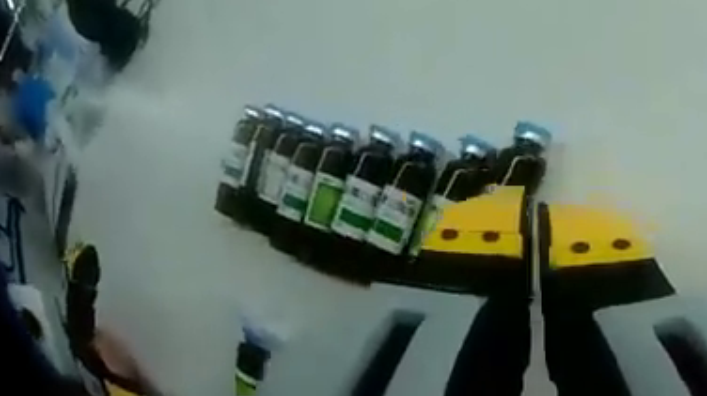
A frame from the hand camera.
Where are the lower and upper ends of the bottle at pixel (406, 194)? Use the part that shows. (383, 250) and (429, 138)
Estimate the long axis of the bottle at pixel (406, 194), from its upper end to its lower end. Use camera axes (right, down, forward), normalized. (-0.43, 0.90, -0.01)
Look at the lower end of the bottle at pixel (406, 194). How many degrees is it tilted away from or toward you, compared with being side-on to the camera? Toward me by 5 degrees.
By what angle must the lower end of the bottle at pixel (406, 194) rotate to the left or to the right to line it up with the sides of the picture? Turn it to the right by 23 degrees.
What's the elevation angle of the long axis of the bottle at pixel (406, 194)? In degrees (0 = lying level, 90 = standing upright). 4 degrees.
